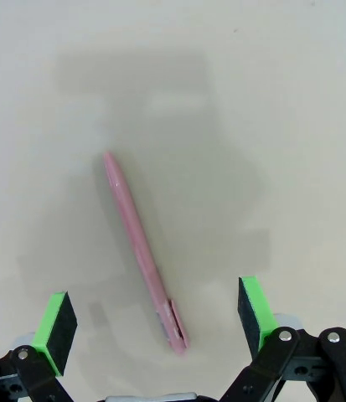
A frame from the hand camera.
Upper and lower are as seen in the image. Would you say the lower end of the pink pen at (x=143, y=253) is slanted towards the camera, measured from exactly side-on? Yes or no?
no
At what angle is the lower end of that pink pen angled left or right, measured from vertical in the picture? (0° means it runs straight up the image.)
right by 21°
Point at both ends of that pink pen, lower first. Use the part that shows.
(x=182, y=353) and (x=106, y=153)
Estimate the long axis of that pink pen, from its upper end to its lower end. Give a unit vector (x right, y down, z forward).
x=0.30, y=0.91, z=0.28
